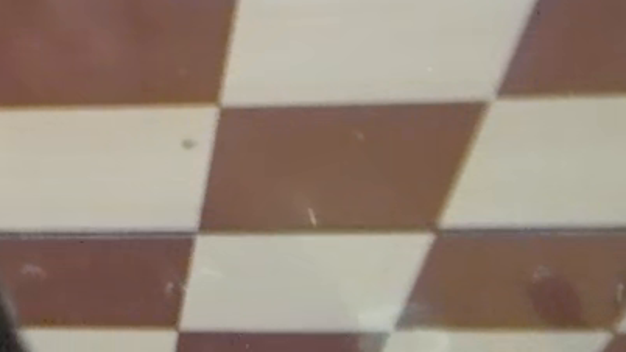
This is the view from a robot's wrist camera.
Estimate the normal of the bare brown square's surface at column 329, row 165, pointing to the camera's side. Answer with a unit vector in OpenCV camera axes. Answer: x=0.22, y=0.90, z=-0.38
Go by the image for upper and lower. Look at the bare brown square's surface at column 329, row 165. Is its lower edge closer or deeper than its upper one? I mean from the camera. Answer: deeper
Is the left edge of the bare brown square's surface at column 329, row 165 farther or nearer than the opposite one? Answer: nearer
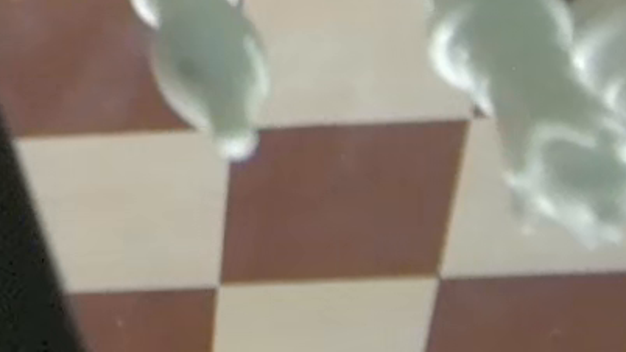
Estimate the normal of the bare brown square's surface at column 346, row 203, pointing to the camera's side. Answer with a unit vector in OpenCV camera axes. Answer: x=0.26, y=0.81, z=-0.53
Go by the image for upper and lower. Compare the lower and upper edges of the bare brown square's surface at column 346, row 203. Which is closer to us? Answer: upper
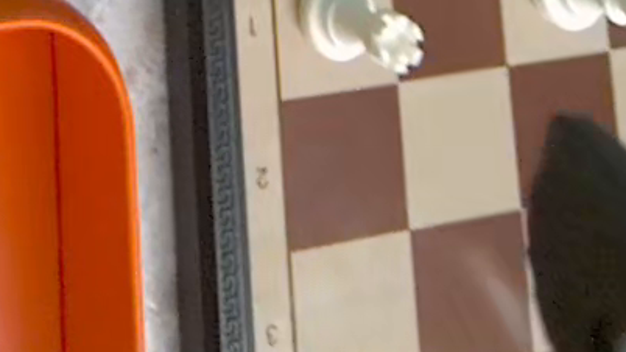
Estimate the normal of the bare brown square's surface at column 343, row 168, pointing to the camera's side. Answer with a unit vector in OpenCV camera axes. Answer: x=0.48, y=0.30, z=-0.82
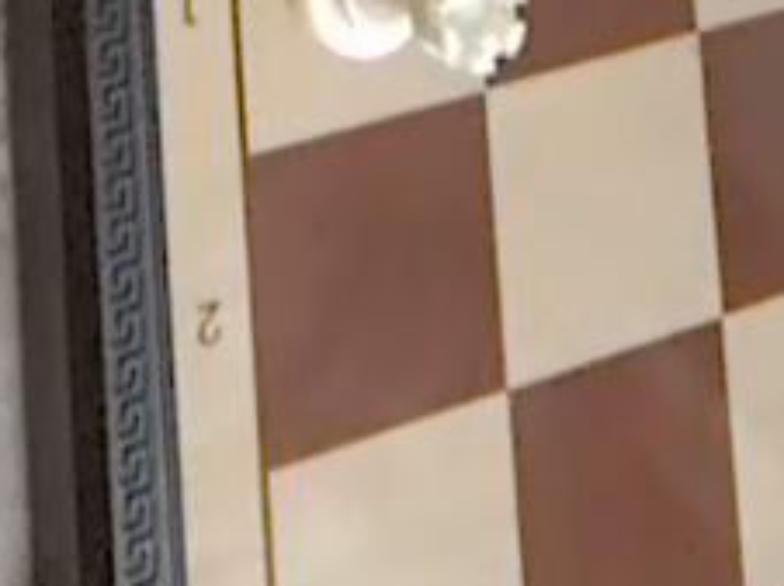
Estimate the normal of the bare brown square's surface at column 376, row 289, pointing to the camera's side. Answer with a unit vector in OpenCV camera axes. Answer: x=0.51, y=0.27, z=-0.82
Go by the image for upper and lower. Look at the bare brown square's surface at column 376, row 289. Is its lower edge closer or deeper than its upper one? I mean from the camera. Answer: deeper
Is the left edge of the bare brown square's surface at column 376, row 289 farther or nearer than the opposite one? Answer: nearer
